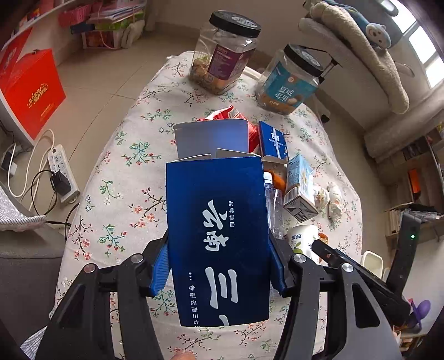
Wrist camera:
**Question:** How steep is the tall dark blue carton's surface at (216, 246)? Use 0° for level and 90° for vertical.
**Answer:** 21°

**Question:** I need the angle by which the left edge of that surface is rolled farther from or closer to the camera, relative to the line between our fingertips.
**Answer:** 1° farther

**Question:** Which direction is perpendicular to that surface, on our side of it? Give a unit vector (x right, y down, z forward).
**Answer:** (0.01, -0.19, -0.98)

